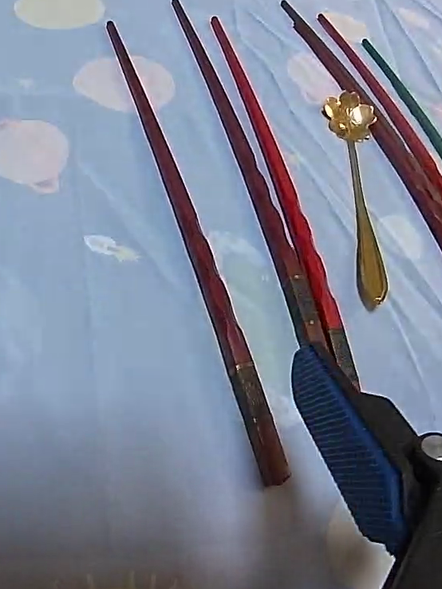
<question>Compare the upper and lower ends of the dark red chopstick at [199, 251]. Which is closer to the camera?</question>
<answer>lower</answer>
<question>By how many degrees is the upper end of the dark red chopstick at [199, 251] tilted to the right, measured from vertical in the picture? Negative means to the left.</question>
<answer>-20</answer>
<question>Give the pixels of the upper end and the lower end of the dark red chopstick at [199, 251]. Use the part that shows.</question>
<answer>[108, 21] and [278, 484]</answer>
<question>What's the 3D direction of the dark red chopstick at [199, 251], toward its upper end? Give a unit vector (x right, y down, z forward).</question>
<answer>[-0.32, -0.86, 0.39]</answer>
